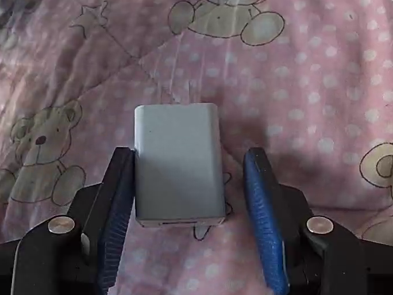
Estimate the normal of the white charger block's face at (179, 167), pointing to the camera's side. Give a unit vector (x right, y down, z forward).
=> [-0.03, -0.29, -0.96]
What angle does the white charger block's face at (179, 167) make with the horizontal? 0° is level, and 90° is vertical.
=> 18 degrees.
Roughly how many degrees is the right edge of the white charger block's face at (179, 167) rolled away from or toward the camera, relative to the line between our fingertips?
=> 3 degrees toward.
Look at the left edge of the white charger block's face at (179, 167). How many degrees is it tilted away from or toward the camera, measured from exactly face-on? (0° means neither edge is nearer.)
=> 4 degrees away.
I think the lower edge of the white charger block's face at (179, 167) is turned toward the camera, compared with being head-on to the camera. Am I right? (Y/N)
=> Y
